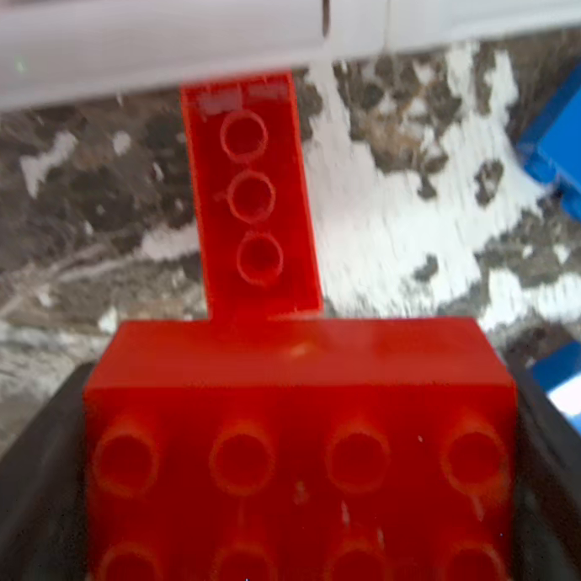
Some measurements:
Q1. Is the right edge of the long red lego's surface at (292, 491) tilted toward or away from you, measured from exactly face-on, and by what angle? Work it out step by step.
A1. Normal (right, down, forward): (-0.03, 0.40, -0.91)
Result: 2° toward

